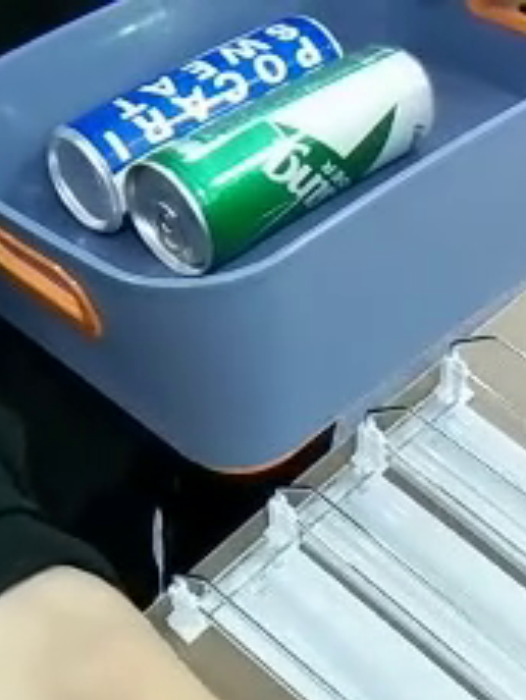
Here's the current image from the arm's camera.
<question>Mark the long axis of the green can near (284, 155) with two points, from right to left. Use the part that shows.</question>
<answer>(429, 78) and (143, 240)</answer>
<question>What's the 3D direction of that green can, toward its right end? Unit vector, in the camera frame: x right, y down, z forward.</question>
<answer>x=0.73, y=-0.53, z=0.43</answer>
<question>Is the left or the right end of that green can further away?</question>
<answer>Right</answer>
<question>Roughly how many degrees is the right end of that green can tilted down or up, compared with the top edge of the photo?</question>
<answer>30° up</answer>
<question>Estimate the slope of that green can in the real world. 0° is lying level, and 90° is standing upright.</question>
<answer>1°</answer>
